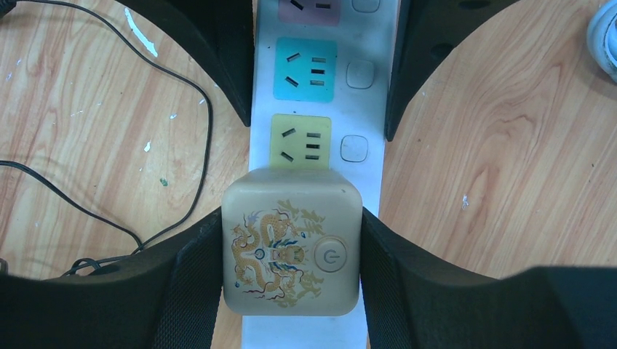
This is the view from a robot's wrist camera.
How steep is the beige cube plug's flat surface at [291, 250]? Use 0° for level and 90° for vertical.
5 degrees
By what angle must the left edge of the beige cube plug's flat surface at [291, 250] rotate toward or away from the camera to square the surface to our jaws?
0 degrees
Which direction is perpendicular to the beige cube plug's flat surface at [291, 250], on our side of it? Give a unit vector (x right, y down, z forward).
[0.01, 0.05, -1.00]
